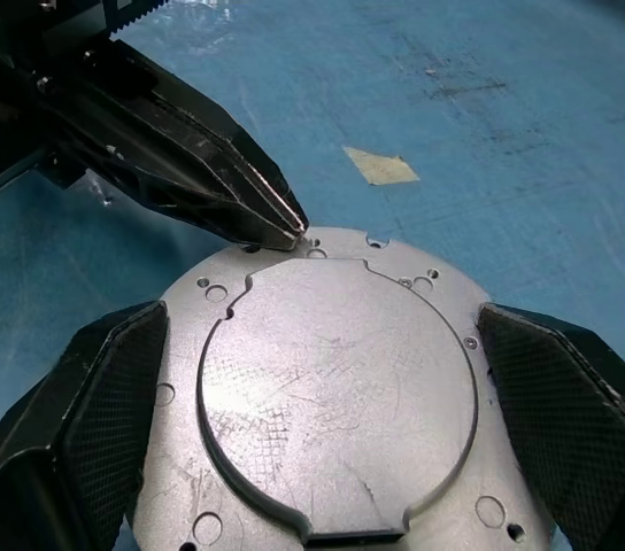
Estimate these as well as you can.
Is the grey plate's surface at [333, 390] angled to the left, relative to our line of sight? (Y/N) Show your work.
Normal (right, down, forward): (0.10, -0.63, -0.77)
Result: N
